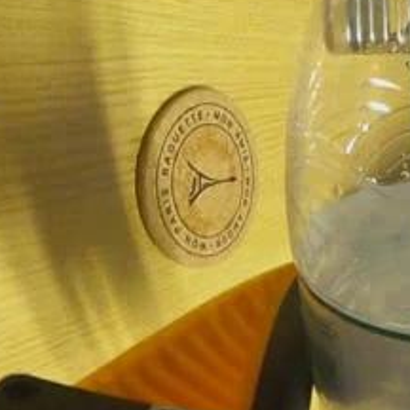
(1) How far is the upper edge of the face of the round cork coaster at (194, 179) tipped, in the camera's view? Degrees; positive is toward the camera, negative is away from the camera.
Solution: -7
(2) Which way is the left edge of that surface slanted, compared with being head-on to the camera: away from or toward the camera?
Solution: Toward the camera.
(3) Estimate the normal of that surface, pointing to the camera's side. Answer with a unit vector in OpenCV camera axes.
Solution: [0.77, -0.06, -0.64]
